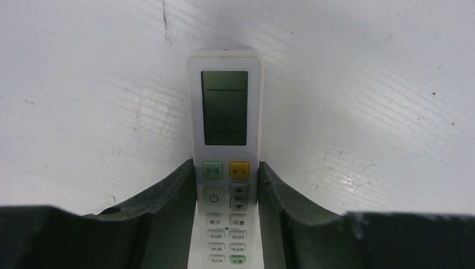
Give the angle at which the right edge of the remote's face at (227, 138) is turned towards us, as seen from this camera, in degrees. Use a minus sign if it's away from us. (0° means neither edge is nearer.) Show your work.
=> Normal (right, down, forward): x=0.00, y=0.44, z=-0.90
Result: 2
